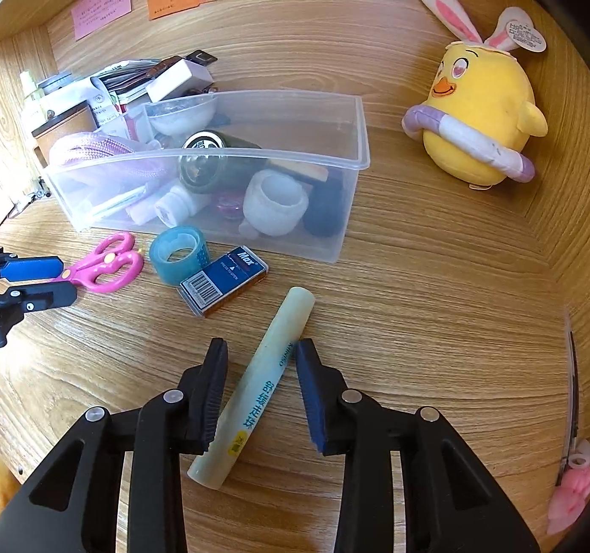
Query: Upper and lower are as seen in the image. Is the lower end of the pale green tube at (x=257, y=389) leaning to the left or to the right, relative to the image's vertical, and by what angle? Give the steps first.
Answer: Ends: lower (x=205, y=486); upper (x=304, y=288)
Result: left by 27°
